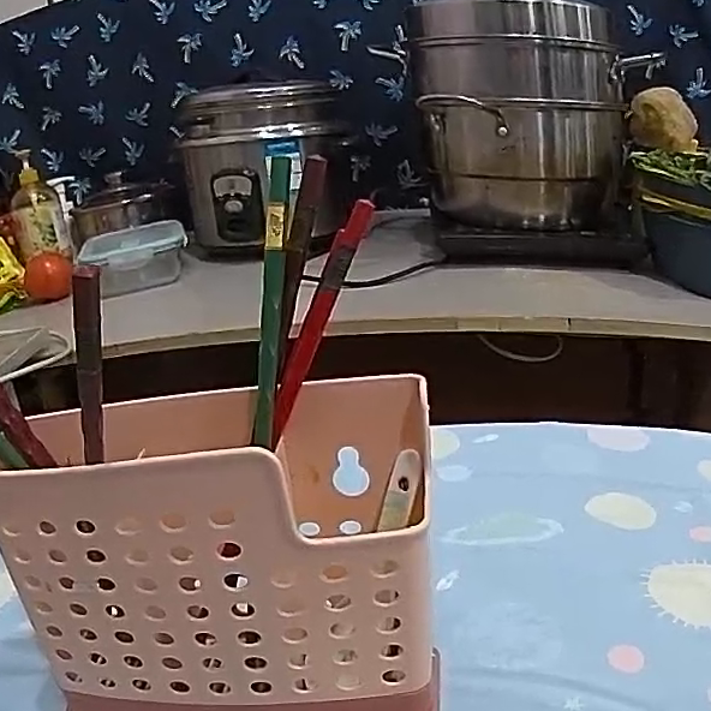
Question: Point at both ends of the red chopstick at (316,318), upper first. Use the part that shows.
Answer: (365,198) and (269,441)

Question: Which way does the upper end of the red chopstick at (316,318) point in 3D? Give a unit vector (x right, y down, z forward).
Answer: [0.37, -0.93, 0.00]

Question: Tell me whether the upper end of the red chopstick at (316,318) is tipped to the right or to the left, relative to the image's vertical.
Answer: Right.

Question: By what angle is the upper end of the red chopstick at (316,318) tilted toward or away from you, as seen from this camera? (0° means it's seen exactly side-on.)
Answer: Away by 1°.

